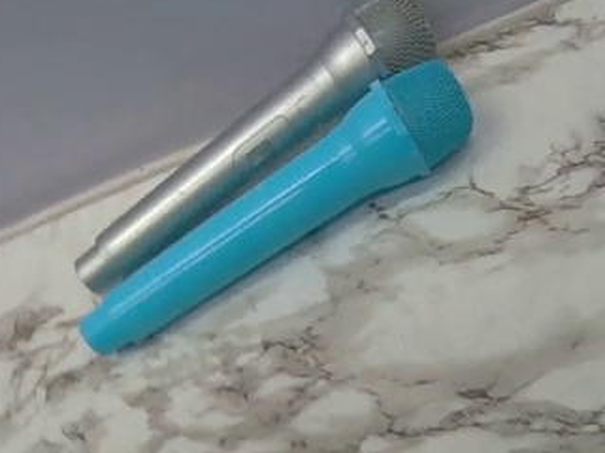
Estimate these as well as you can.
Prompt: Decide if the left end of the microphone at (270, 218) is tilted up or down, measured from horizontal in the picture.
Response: down

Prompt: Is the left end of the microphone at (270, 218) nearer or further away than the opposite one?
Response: further away

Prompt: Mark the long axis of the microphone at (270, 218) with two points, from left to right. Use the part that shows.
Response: (87, 342) and (462, 89)

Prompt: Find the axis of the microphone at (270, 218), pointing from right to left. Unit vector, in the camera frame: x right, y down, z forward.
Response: [-0.82, 0.53, 0.20]

